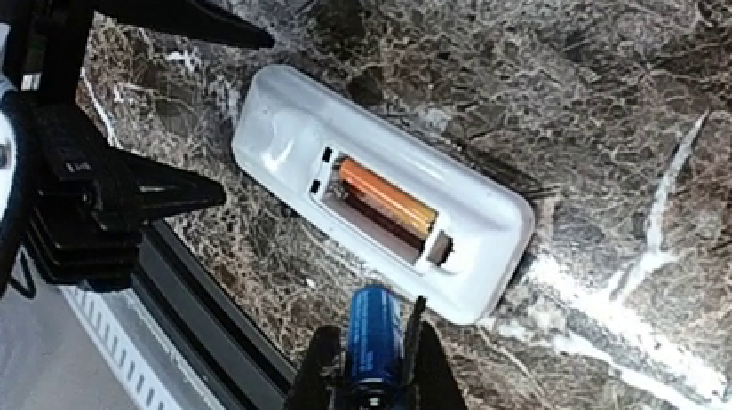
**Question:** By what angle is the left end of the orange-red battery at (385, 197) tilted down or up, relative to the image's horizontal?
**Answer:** up by 32 degrees

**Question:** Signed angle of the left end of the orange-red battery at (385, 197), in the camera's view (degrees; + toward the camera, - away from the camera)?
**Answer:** -27

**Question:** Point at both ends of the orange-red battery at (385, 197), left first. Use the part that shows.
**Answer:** (337, 167) and (434, 227)

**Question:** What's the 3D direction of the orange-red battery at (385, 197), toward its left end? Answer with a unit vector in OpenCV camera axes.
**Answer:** x=-0.74, y=-0.49, z=0.47

